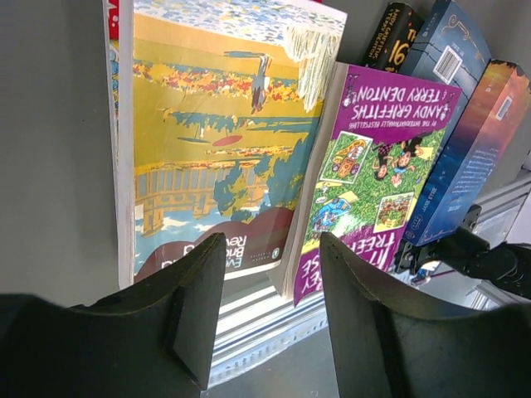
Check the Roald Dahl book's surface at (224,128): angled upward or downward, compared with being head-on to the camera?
Down.
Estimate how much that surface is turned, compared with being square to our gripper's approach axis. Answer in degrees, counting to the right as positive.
35
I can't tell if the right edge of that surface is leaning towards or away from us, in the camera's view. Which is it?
Away.
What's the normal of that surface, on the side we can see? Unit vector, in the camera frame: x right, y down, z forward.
x=0.53, y=0.46, z=-0.71
